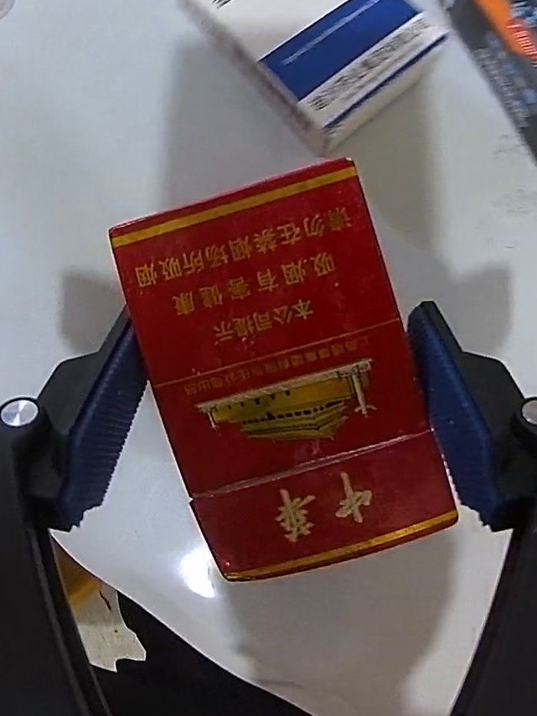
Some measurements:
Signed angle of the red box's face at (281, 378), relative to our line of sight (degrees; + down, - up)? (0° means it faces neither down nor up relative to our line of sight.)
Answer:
7
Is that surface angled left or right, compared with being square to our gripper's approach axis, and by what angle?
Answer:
2 deg left
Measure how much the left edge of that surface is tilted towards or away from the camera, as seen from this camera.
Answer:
2 deg away from the camera
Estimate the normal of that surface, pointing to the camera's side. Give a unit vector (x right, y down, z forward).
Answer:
x=-0.05, y=0.08, z=-1.00
